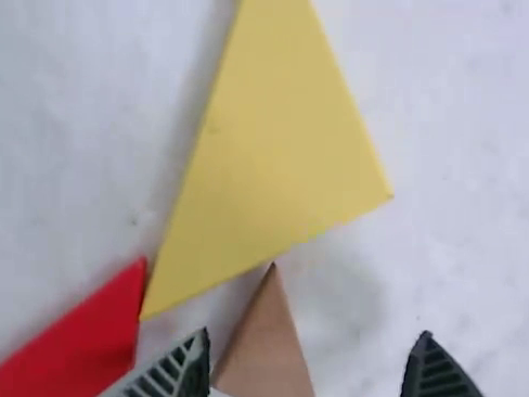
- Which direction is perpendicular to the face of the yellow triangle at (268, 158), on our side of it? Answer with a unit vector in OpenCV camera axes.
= [0.09, 0.01, -1.00]
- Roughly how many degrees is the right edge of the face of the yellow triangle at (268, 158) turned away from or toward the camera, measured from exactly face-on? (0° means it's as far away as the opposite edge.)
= 6° away
